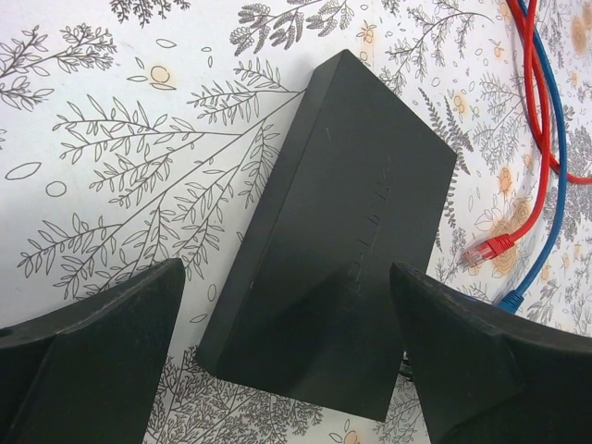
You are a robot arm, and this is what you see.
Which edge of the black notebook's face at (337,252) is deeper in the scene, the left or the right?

Right.

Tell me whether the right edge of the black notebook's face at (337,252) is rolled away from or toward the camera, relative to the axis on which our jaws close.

Away.

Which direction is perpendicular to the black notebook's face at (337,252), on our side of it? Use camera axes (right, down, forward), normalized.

x=0.55, y=-0.04, z=-0.83

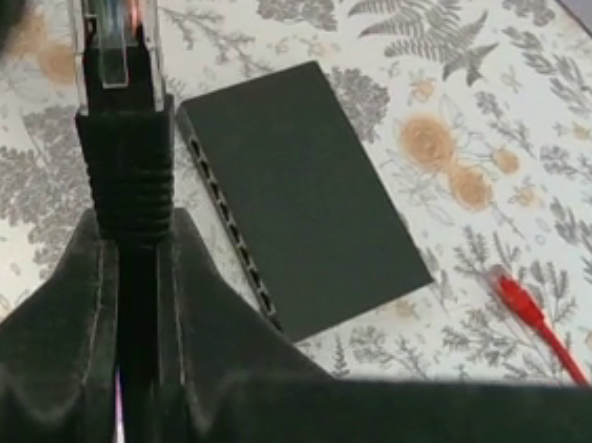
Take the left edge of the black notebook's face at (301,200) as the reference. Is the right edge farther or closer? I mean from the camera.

Farther.

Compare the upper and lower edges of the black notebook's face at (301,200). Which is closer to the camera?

Lower.

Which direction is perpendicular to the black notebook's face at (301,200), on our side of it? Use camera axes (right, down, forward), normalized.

x=0.32, y=-0.30, z=-0.90

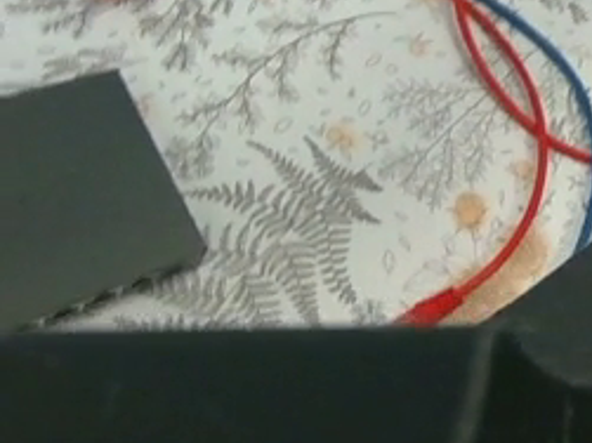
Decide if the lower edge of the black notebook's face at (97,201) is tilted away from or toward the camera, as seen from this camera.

Toward.

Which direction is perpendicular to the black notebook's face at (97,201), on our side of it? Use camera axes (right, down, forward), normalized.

x=0.21, y=-0.34, z=-0.92

